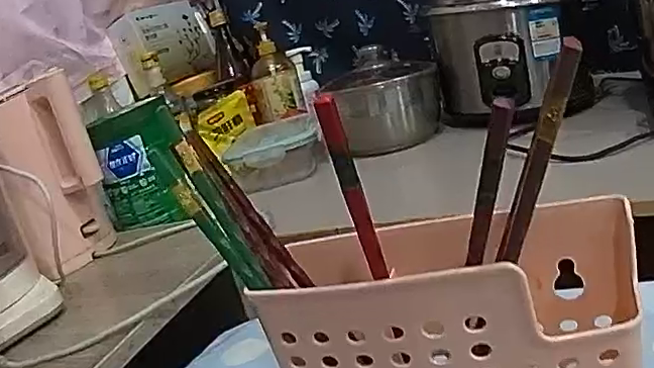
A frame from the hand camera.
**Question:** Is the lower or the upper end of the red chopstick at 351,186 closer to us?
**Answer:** Upper.

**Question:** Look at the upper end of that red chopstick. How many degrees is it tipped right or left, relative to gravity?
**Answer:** Left by 2 deg.

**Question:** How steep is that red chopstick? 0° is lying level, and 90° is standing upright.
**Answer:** 74 deg.

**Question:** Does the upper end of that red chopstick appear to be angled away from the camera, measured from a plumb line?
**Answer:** No.

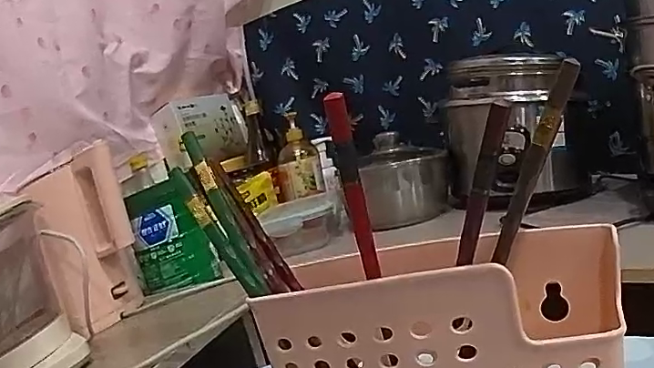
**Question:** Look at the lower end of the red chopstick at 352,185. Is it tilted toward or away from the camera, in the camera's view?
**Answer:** Away.

